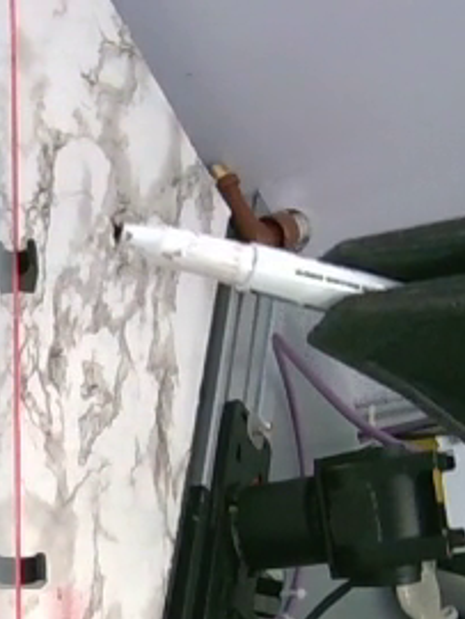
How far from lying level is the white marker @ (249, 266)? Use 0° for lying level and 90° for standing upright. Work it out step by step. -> Ends: right (388, 301); left (117, 233)
Axis, left to right (right, down, forward): [0.89, 0.25, 0.38]
Up: [0.91, -0.24, -0.35]
Result: 38 degrees
